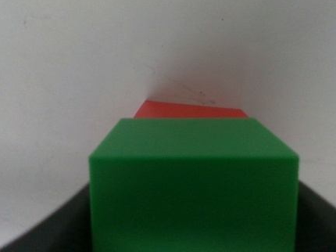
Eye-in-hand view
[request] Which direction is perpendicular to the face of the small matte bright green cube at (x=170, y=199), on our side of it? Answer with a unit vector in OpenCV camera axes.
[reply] [0.03, 0.14, -0.99]
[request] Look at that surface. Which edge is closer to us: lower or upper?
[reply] upper
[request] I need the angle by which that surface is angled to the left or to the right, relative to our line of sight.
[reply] 2° right
